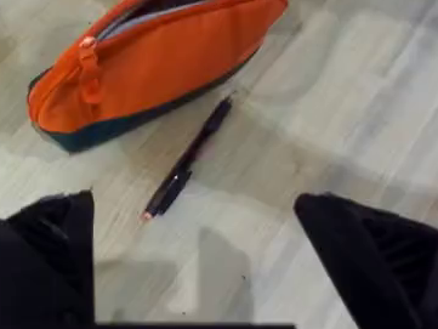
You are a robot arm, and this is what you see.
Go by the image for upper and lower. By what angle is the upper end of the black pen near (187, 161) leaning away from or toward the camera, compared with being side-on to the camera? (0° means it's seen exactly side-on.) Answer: 24 degrees away
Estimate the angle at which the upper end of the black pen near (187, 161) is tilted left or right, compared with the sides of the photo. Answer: 33 degrees right
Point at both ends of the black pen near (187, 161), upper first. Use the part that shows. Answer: (229, 98) and (147, 221)
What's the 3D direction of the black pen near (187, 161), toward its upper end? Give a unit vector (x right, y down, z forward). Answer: [0.47, -0.77, 0.43]
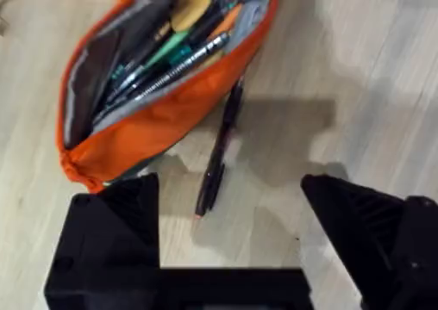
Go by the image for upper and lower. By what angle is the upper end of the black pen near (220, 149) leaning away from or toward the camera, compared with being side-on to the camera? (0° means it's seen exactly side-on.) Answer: 1 degree away
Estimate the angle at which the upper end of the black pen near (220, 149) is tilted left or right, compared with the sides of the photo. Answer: 15 degrees right
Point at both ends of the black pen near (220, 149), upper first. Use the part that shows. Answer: (240, 76) and (201, 219)
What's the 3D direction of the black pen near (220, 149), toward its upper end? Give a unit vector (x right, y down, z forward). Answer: [0.26, -0.97, 0.00]
